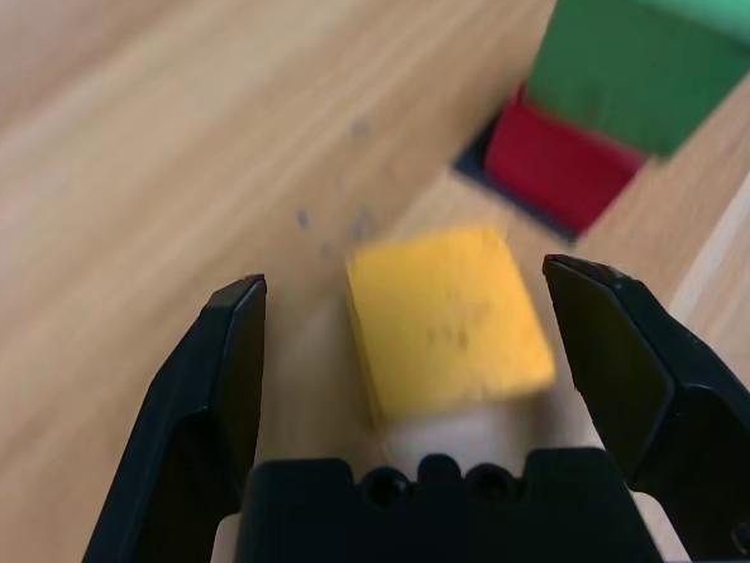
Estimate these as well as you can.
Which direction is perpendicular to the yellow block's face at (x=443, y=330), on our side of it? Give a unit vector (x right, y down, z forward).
[0.04, -0.41, -0.91]
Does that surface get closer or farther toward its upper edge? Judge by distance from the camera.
farther
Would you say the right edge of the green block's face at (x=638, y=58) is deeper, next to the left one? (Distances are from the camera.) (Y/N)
N
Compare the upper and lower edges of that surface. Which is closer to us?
upper
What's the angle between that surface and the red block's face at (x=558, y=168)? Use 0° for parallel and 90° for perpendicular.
4 deg
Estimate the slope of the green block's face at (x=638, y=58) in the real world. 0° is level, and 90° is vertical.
89 deg
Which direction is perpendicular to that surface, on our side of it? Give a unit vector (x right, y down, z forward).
[-0.57, 0.76, -0.32]
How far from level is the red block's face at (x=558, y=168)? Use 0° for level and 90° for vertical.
89 deg
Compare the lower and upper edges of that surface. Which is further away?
lower
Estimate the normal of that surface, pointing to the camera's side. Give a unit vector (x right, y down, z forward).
[-0.62, 0.71, -0.33]
